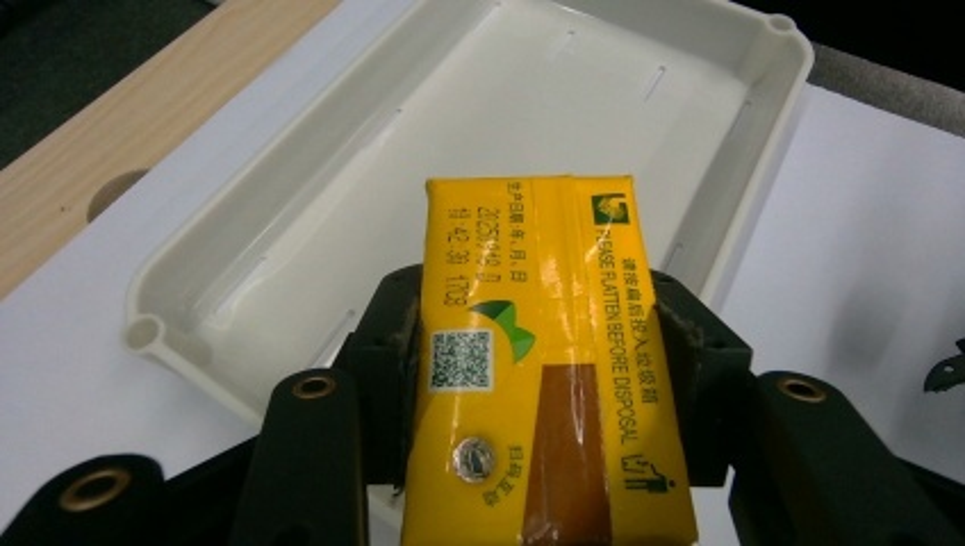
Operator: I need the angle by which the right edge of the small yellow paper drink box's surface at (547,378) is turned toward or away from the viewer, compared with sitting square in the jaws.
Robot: 0°
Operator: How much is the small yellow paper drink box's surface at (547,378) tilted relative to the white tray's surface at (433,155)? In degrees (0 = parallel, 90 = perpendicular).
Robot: 1°
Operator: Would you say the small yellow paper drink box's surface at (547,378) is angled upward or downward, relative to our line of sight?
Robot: upward
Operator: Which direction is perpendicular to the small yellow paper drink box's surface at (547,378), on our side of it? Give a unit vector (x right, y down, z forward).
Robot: [0.00, -0.44, -0.90]
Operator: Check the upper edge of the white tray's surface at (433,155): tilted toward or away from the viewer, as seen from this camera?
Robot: away from the viewer
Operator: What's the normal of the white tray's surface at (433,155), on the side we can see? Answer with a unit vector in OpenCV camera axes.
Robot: [0.01, -0.42, -0.91]
